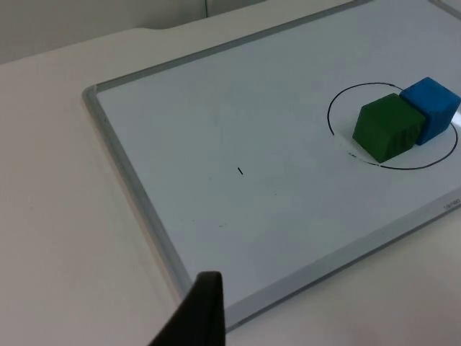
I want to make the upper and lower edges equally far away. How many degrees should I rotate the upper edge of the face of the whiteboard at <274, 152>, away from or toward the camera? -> Turn it toward the camera by 44 degrees.
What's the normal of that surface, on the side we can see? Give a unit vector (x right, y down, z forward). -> (-0.04, -0.66, -0.75)
